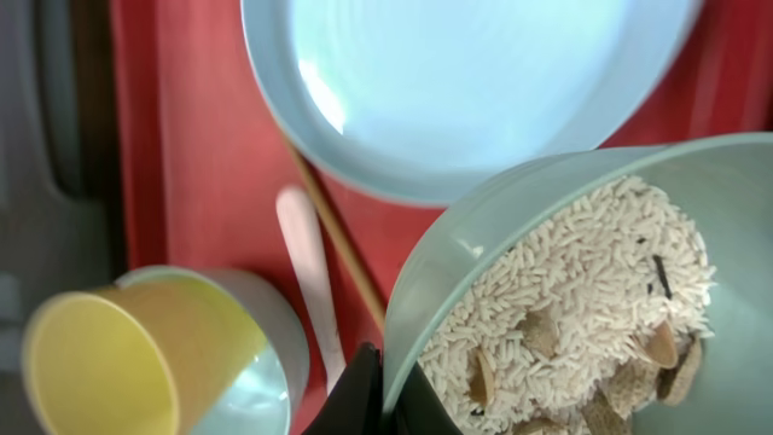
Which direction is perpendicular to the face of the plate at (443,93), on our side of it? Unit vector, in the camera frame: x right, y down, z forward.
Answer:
x=-0.25, y=0.14, z=-0.96
